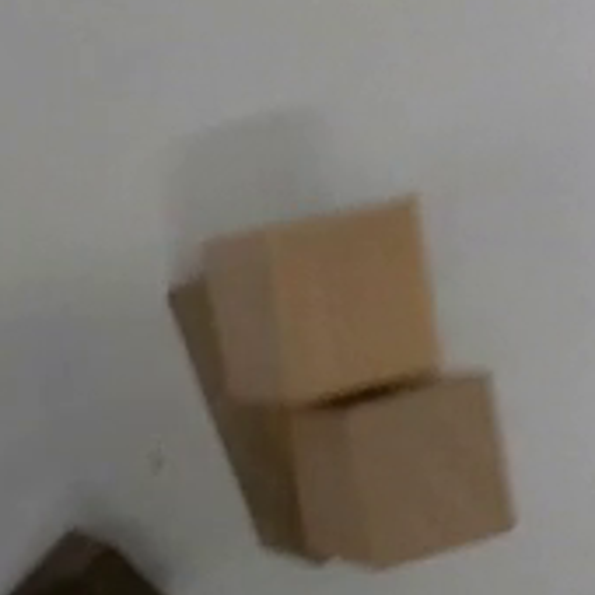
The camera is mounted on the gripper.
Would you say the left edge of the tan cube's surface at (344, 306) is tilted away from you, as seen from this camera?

No.

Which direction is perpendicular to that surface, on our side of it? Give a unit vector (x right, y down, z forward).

[0.36, -0.07, -0.93]

